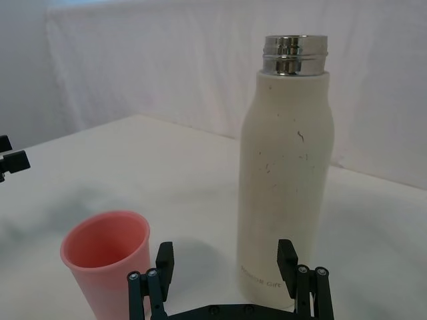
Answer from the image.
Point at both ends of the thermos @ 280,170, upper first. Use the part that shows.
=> 307,34 and 254,303
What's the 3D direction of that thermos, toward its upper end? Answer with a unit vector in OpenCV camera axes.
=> x=0.07, y=-0.91, z=-0.41
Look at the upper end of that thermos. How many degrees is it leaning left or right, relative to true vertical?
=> 6° right
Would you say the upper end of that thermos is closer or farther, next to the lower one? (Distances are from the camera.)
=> Closer
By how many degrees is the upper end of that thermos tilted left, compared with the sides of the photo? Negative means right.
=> -11
